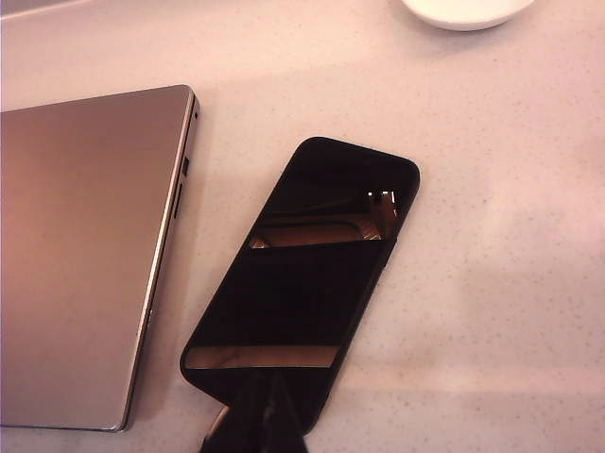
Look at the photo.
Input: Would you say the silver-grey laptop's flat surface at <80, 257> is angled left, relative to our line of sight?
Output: Yes.
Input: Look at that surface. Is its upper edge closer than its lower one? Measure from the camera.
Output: No.
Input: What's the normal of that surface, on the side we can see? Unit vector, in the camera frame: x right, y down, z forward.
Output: [-0.23, -0.45, -0.86]
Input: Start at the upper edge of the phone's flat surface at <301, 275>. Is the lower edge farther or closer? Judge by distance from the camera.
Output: Closer.
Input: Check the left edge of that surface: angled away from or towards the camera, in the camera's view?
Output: Away from the camera.
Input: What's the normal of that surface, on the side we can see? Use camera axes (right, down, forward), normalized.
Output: [-0.23, -0.43, -0.87]
